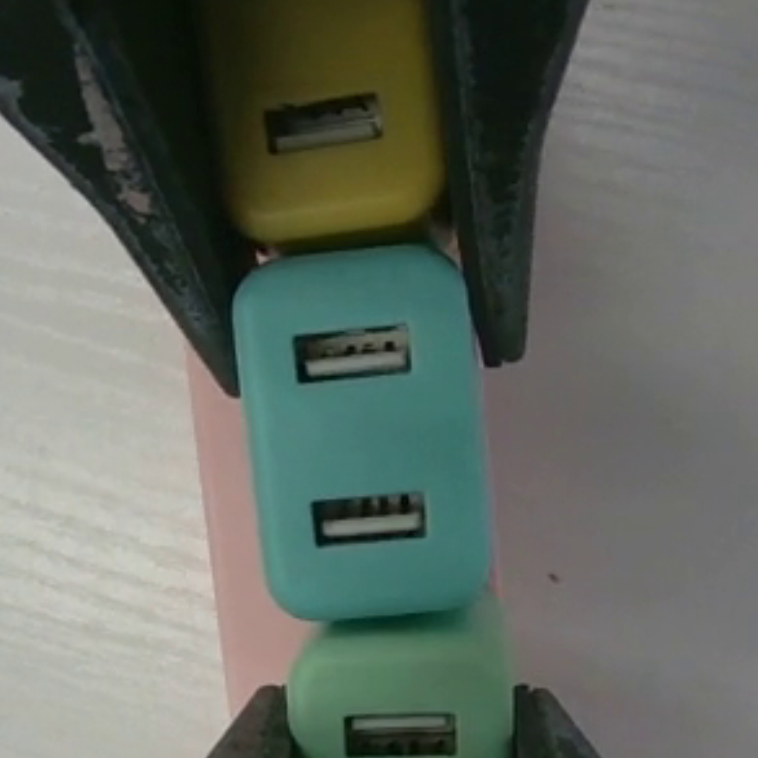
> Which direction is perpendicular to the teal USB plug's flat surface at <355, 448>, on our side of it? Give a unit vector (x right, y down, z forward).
(-0.08, -0.03, -1.00)
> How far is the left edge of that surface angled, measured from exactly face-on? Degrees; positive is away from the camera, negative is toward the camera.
6
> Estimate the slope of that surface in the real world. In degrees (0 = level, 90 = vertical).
1°
